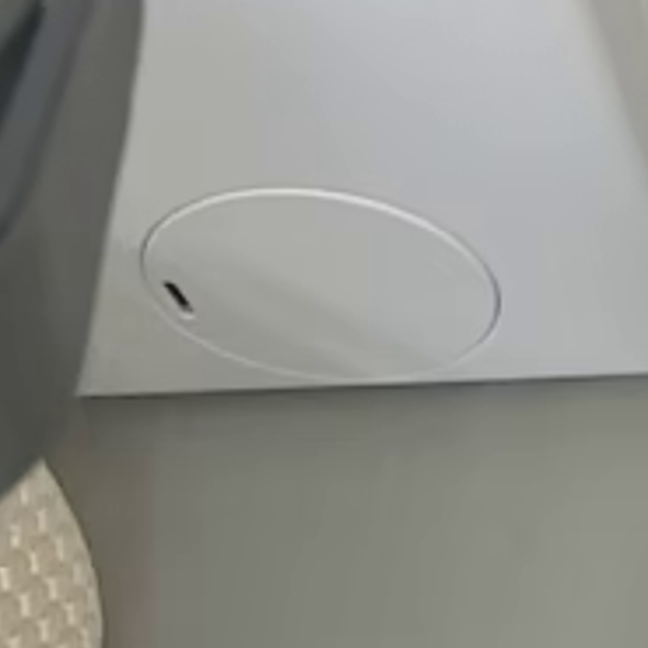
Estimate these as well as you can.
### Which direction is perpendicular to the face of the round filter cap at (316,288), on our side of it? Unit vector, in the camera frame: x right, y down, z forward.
(-0.14, 0.87, -0.47)

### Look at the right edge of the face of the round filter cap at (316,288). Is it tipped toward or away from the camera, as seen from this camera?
Toward

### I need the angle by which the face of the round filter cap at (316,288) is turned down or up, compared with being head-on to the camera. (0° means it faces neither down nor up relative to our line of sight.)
60° down

